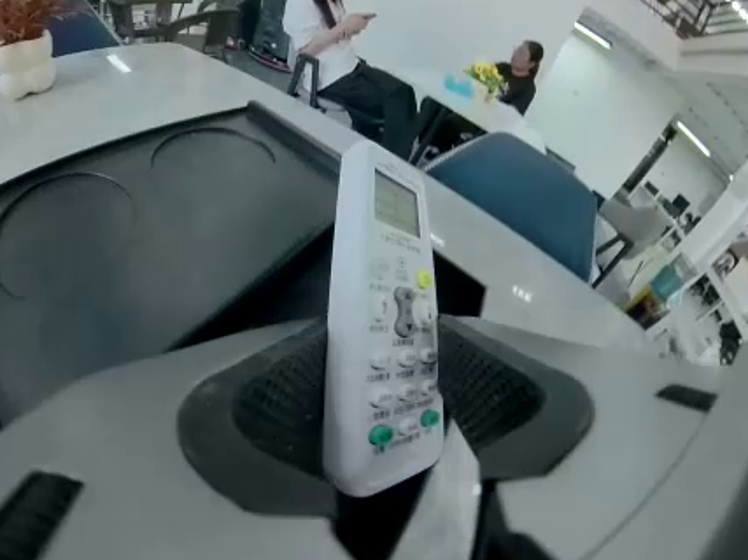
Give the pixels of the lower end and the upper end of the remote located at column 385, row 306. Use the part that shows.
column 385, row 495 and column 384, row 142
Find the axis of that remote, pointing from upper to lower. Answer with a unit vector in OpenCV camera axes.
(-0.01, 0.99, -0.13)
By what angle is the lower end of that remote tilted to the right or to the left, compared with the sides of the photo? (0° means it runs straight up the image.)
0°.
